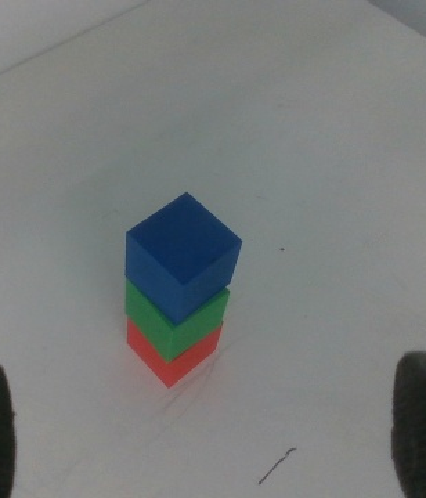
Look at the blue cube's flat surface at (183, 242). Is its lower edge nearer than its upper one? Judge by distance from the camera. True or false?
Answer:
true
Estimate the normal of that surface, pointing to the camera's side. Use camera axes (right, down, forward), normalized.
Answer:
(0.08, -0.46, -0.88)
